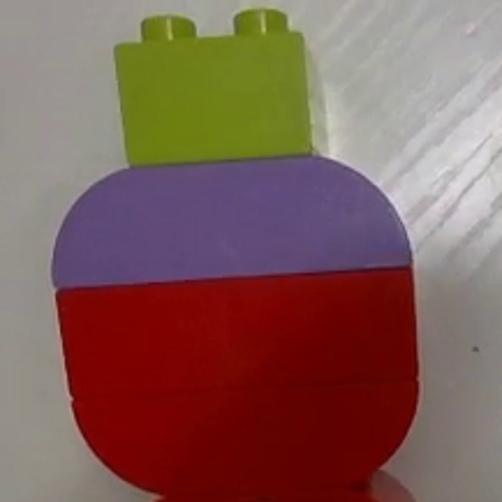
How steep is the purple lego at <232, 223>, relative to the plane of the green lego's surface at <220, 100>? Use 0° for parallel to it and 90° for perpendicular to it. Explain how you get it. Ends: right <409, 217>; left <45, 231>
Axis, left to right (right, down, forward): x=0.98, y=-0.06, z=-0.18
Other normal: x=-0.18, y=-0.05, z=-0.98
Result: 0°.
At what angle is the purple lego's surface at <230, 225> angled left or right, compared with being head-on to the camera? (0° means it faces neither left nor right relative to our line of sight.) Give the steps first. Normal (right, down, forward): x=-0.19, y=-0.07, z=-0.98
Result: Left by 12°.
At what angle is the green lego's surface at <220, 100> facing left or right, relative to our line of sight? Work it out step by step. Normal (right, down, forward): x=-0.18, y=-0.05, z=-0.98
Result: Left by 12°.
